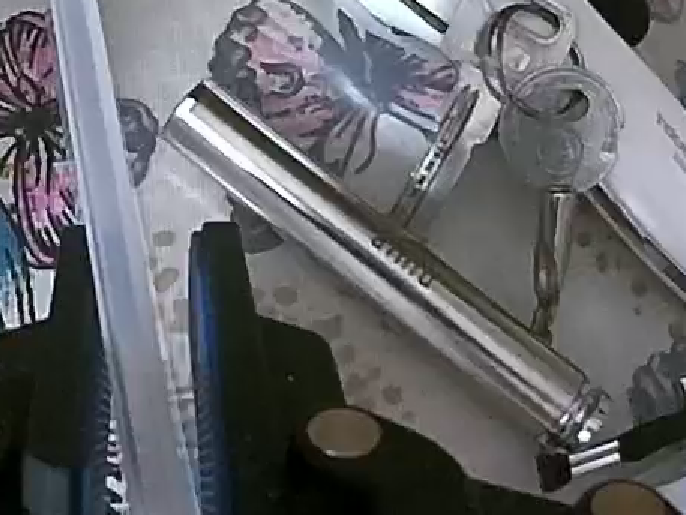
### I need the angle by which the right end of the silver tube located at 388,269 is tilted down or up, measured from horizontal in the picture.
37° down.

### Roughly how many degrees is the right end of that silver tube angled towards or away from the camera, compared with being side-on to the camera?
4° away.

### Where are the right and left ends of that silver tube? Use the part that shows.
601,425 and 175,108

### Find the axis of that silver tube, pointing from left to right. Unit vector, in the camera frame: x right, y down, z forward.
[0.80, 0.60, 0.02]

